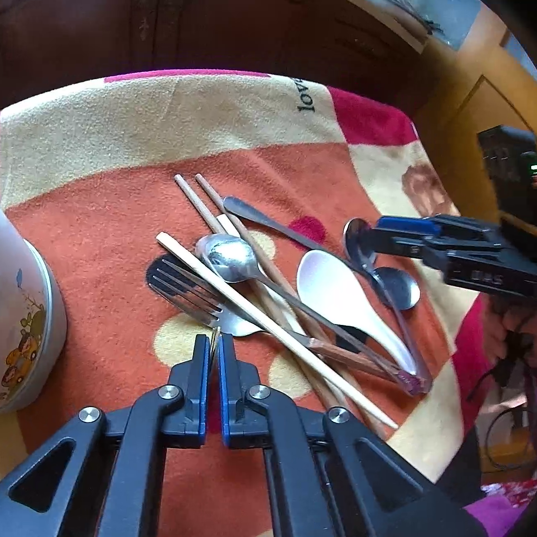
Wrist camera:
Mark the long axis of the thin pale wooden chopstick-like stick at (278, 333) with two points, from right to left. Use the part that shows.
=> (396, 428) and (158, 233)
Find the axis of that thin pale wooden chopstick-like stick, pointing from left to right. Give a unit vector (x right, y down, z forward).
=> (0.79, 0.61, -0.07)
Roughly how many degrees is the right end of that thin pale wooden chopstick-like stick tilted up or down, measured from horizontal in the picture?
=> down by 39 degrees
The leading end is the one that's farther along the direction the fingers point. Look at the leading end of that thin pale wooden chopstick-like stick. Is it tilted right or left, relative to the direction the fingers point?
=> left
